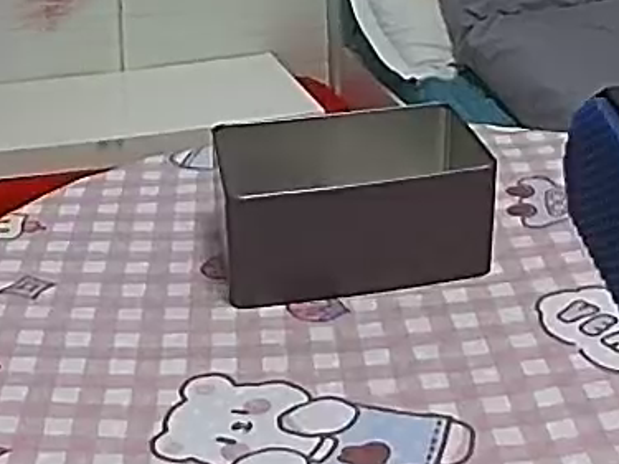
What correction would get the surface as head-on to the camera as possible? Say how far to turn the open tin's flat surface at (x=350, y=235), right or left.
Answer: turn it 14 degrees left
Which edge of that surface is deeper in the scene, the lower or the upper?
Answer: lower
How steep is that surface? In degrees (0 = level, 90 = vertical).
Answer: 90 degrees
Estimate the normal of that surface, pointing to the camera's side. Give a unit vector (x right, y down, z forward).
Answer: [0.18, 0.48, -0.86]
